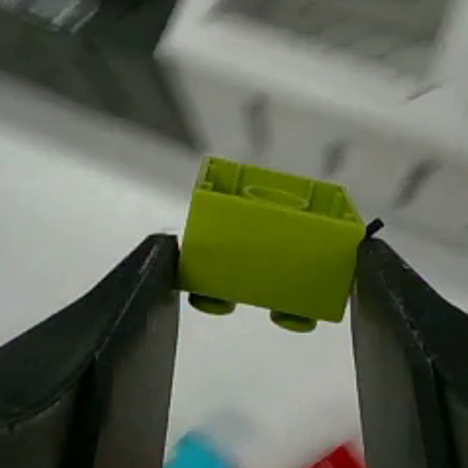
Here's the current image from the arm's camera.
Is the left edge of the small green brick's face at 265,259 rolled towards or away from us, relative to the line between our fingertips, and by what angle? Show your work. Normal (right, down, forward): (-0.08, 0.31, -0.95)
Line between the fingertips: (1.00, 0.00, -0.06)
Result: Away by 2°
